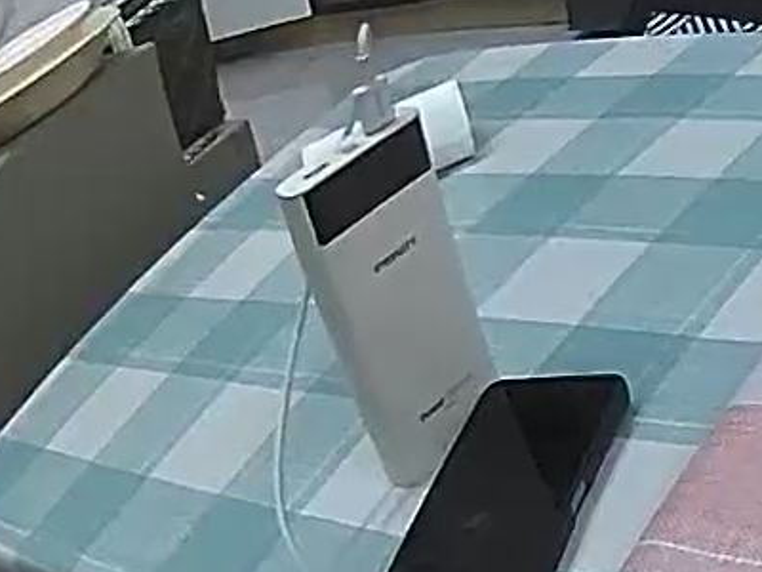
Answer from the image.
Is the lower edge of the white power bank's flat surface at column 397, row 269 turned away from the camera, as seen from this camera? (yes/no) yes
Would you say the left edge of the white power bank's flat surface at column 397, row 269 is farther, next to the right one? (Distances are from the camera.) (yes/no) no
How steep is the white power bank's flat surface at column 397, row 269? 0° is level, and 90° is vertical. 87 degrees
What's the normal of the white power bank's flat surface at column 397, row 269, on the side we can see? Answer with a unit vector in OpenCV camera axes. x=0.52, y=0.13, z=-0.84
